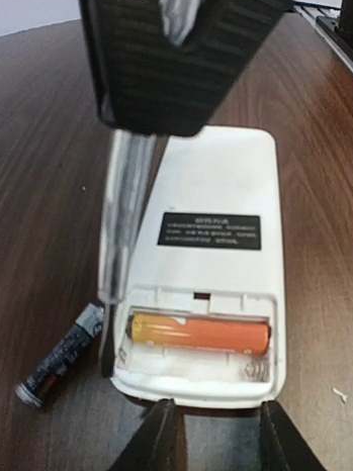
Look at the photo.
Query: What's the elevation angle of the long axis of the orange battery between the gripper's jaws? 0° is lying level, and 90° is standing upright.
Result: 1 deg
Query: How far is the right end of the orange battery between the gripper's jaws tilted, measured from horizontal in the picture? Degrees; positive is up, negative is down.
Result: -6
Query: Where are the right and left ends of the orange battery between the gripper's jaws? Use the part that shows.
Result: 269,340 and 129,325
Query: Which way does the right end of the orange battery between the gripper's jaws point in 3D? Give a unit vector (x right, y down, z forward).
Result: (0.98, 0.08, -0.17)
